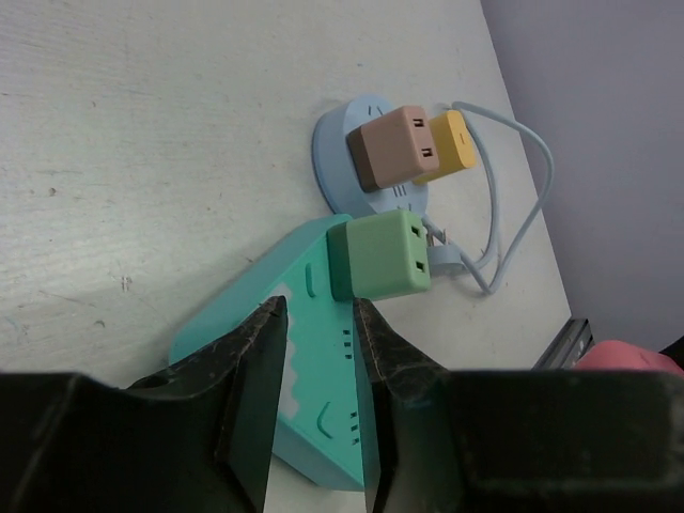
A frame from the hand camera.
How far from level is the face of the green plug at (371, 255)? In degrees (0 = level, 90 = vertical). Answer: 73 degrees
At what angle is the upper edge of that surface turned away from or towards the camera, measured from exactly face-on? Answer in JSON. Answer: {"direction": "away", "degrees": 7}
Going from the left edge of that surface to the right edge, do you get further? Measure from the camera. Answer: No
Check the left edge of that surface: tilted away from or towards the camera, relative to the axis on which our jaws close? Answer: Away
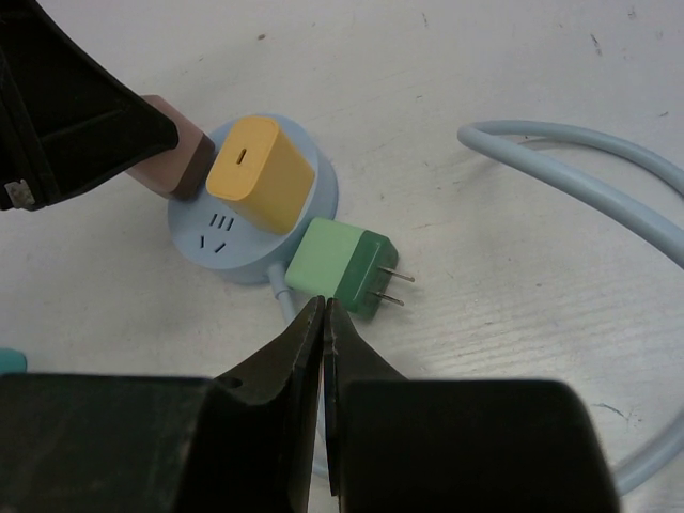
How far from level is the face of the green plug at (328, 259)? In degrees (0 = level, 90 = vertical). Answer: 2 degrees
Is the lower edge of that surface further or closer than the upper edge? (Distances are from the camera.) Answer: Closer
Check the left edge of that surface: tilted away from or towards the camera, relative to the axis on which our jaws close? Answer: Away
